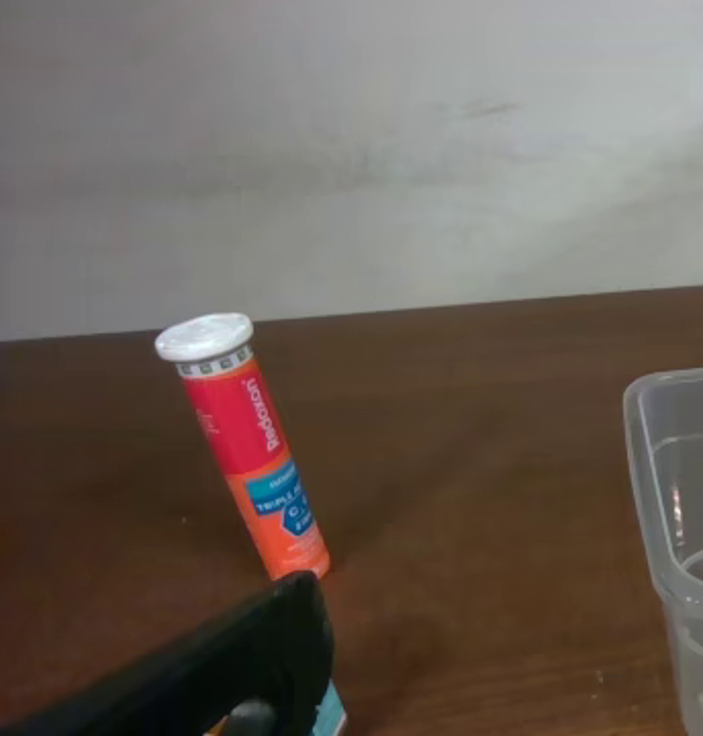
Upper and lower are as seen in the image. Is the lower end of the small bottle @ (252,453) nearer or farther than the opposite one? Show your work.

Ends: lower (307,583); upper (197,317)
Axis, upper to lower (right, down, forward): (0.21, 0.84, 0.50)
Result: farther

